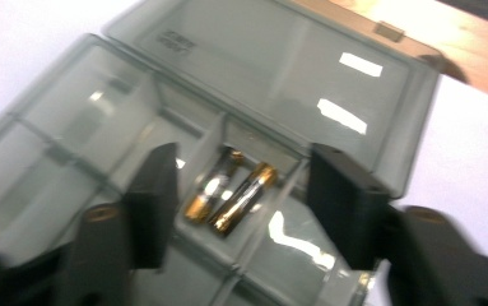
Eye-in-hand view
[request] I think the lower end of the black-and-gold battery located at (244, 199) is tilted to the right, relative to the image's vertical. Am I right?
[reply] No
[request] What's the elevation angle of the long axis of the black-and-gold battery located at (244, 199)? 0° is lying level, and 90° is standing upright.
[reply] 0 deg
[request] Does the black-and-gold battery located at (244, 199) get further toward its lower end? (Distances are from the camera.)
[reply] No
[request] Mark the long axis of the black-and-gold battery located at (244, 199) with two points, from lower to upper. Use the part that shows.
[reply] (216, 233) and (271, 165)
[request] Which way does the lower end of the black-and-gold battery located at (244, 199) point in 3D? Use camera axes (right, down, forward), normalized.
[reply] (-0.61, 0.73, -0.31)
